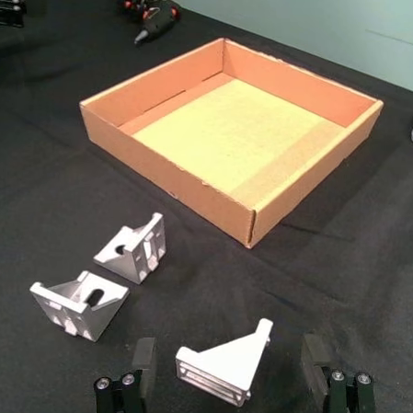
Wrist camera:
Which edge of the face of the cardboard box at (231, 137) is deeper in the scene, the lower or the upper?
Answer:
The upper edge.
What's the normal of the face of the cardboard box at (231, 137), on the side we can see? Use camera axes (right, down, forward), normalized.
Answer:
[0.03, -0.69, -0.72]
